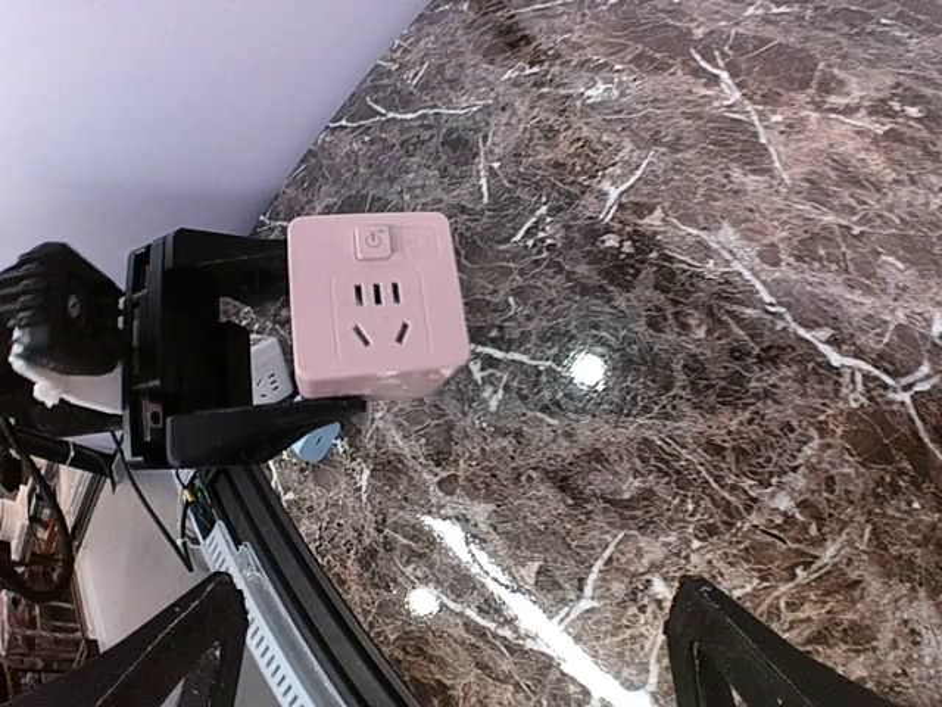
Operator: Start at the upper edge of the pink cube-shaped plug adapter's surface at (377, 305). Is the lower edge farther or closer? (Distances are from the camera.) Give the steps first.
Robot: Normal (right, down, forward): x=0.28, y=-0.24, z=-0.93
Result: Closer.
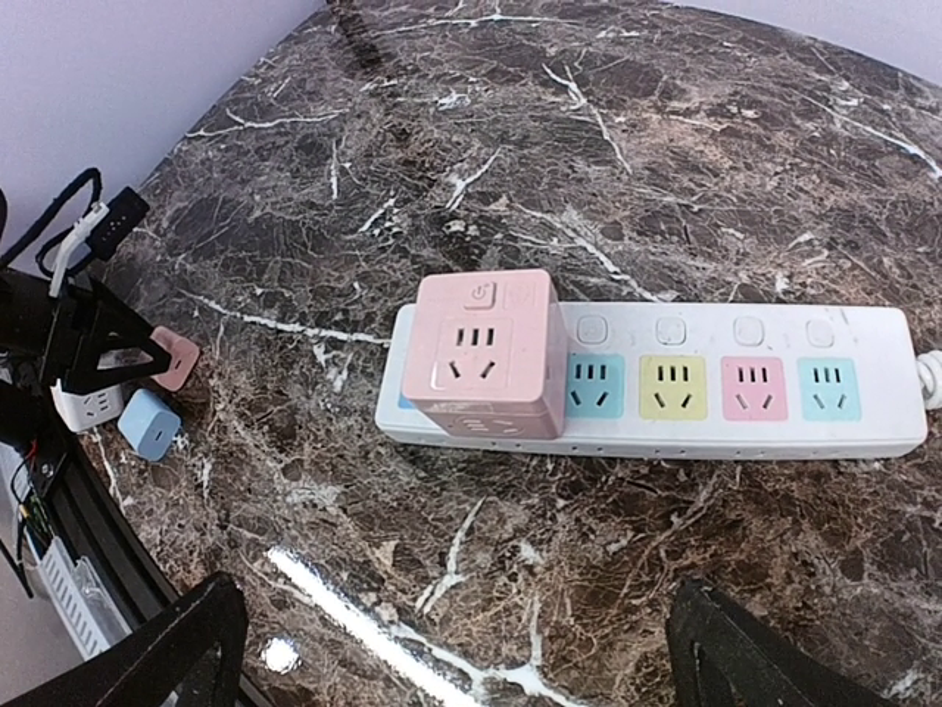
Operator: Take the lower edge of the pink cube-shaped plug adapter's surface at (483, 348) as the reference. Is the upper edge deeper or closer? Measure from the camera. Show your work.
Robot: Normal (right, down, forward): x=-0.28, y=-0.39, z=-0.88
Result: Deeper.
